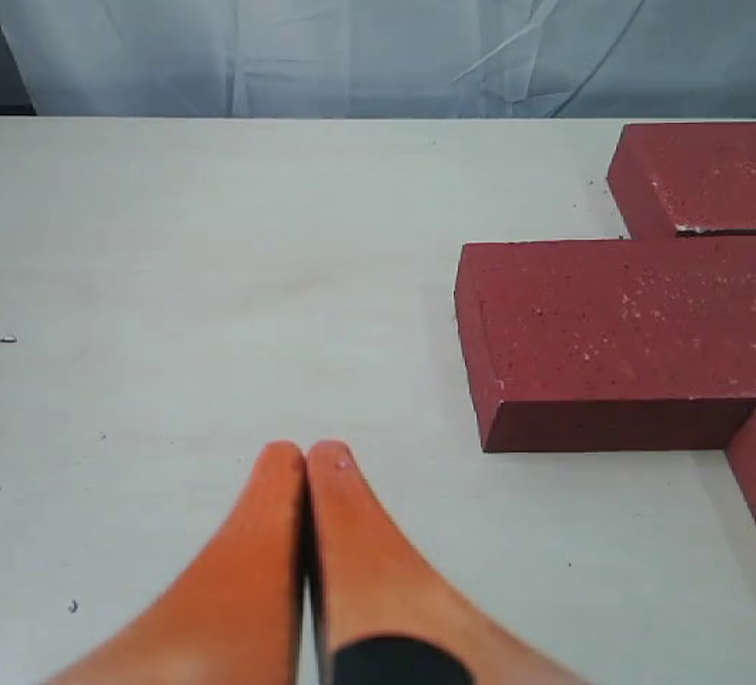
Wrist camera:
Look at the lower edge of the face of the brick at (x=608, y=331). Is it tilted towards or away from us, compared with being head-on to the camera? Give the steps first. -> Normal (right, down, forward): x=0.05, y=-0.64, z=-0.77
Result: towards
